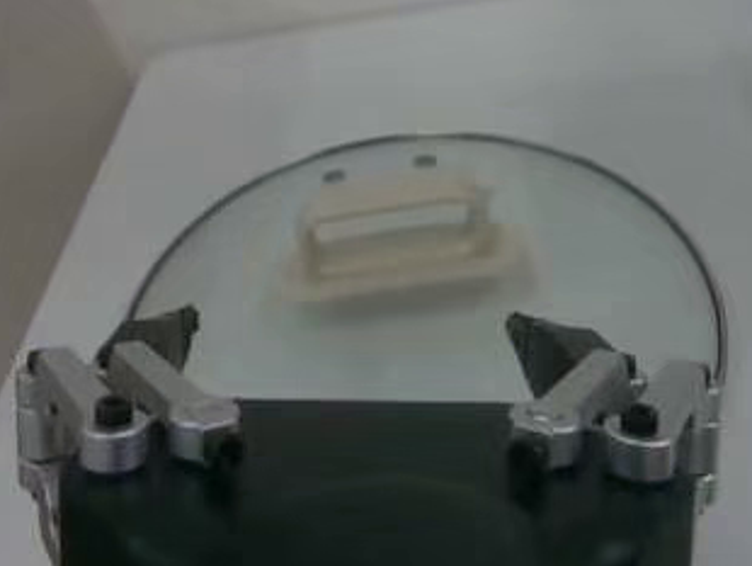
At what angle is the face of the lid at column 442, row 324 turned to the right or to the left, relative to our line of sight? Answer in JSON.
{"direction": "left", "degrees": 7}

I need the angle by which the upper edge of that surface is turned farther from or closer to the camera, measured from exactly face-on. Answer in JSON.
{"direction": "farther", "degrees": 42}

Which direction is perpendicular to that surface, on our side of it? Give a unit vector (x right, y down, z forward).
(-0.14, -0.70, -0.70)

